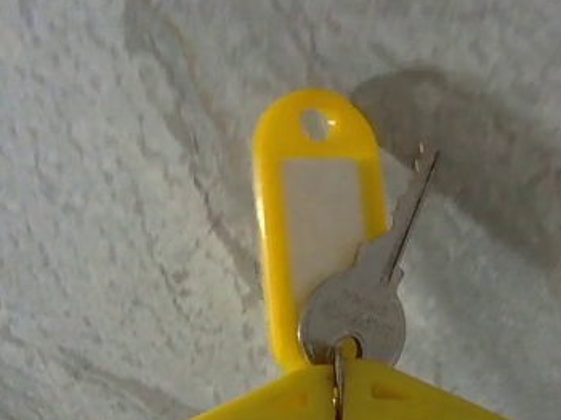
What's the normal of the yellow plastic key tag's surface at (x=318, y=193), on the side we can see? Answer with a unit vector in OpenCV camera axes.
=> x=0.05, y=-0.06, z=-1.00
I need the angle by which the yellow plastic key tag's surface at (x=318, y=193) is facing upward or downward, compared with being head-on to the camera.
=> 5 degrees upward
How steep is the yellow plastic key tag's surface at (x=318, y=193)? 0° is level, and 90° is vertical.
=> 22 degrees
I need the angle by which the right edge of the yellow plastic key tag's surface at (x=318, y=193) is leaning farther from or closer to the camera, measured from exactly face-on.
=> 6 degrees farther from the camera
